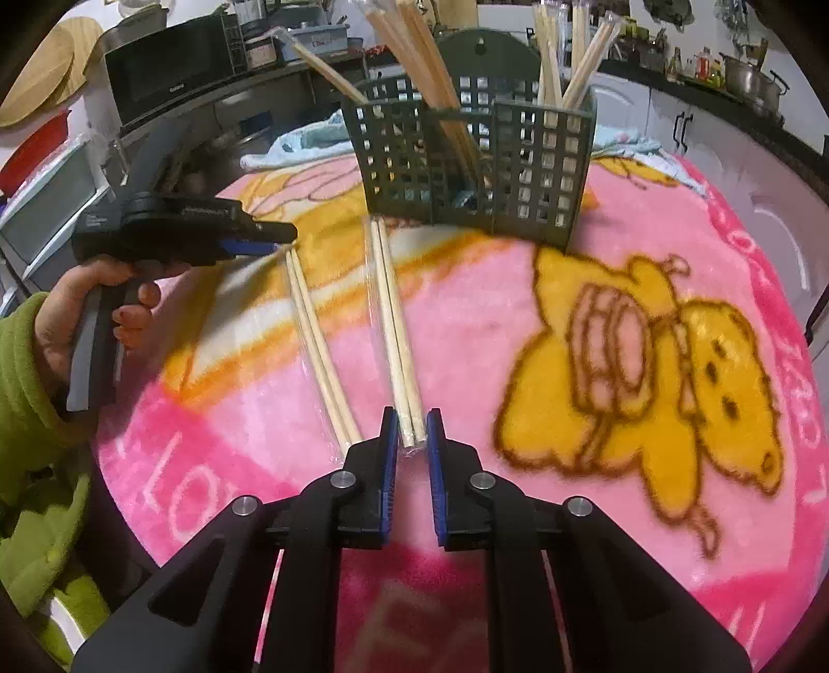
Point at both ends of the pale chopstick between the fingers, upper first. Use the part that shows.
(373, 217) and (409, 447)
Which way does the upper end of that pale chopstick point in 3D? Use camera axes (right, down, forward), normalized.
x=-0.17, y=-0.75, z=0.64
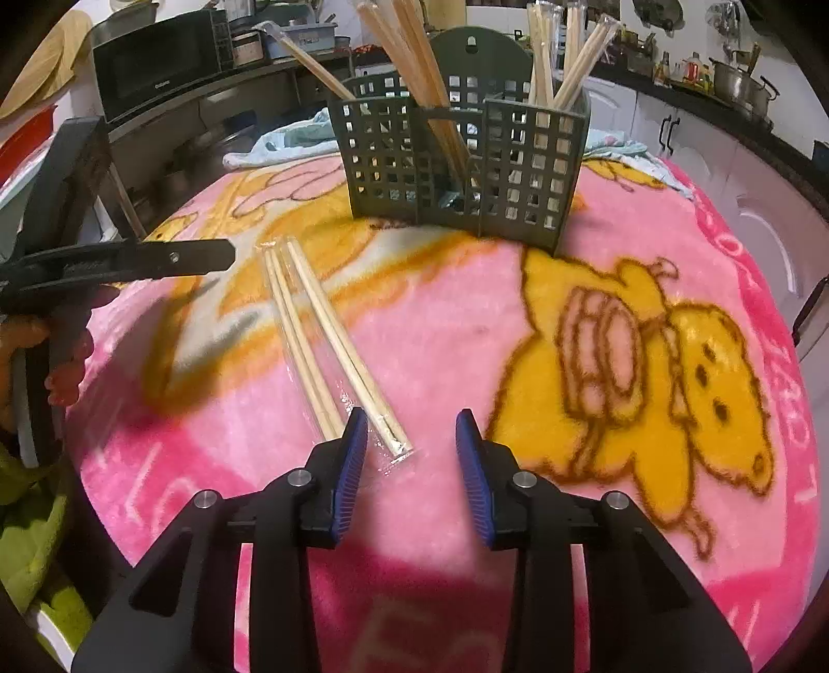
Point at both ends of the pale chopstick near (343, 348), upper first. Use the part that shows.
(289, 240) and (403, 454)
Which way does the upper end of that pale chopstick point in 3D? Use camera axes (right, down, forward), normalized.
x=-0.50, y=-0.65, z=0.58
